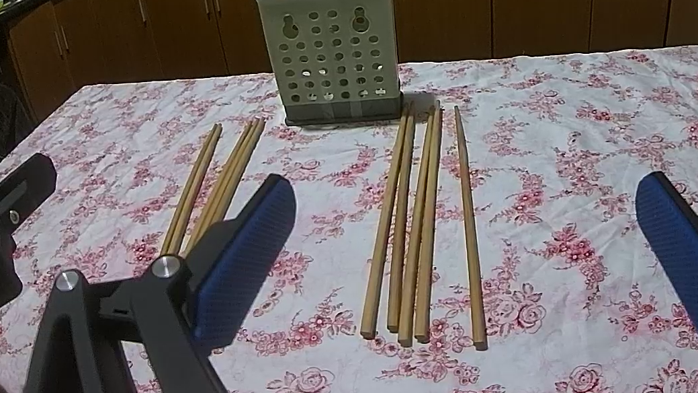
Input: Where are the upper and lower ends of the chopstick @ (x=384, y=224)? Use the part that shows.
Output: (x=405, y=109) and (x=366, y=338)
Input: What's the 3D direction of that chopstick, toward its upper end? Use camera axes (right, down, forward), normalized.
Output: (0.21, -0.70, 0.68)
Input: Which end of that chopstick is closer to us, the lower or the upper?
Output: lower
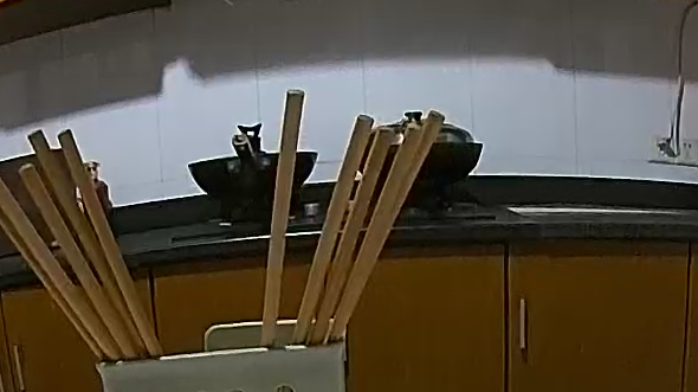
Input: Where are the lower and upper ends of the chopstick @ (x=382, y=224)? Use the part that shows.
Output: (x=333, y=341) and (x=433, y=109)
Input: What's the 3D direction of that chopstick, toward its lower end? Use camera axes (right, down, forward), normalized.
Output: (-0.34, 0.88, 0.34)
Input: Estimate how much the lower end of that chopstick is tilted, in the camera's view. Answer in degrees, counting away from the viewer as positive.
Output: 22
